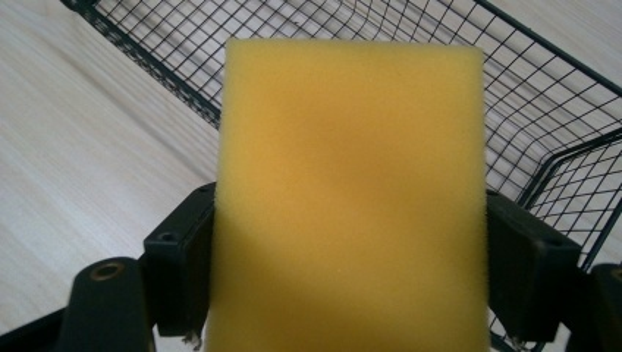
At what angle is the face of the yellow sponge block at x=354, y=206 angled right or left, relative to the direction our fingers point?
0°
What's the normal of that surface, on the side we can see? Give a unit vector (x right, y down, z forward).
(0.01, -0.05, -1.00)
